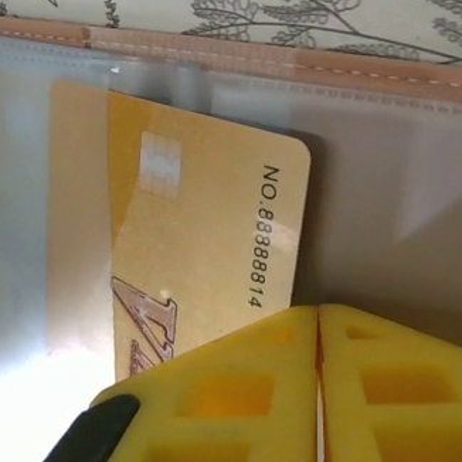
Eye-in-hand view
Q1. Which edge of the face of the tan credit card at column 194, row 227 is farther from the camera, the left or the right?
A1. the left edge

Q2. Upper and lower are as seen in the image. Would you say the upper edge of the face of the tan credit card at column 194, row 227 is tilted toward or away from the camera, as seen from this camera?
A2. toward the camera

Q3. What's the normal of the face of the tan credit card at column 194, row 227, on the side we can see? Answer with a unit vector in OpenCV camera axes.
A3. x=-0.55, y=0.31, z=-0.78

